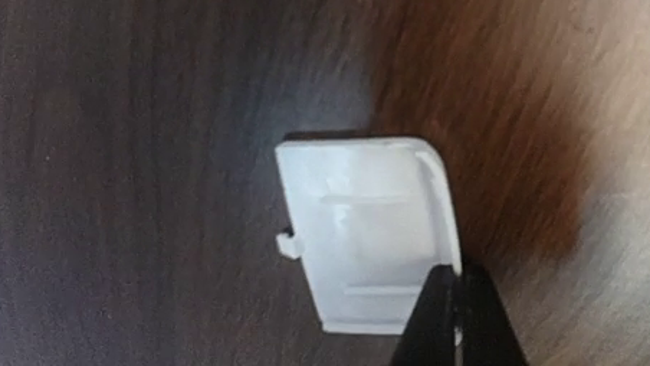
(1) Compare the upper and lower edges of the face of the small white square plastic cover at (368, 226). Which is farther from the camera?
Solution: Lower
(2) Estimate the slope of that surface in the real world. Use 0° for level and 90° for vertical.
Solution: 2 degrees
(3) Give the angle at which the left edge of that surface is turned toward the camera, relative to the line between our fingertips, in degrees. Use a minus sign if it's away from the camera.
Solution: -5
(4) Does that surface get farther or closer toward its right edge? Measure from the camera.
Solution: Closer
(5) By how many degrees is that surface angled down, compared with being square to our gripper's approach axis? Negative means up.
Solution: -15
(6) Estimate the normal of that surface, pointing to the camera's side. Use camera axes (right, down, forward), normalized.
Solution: x=-0.34, y=0.44, z=-0.83
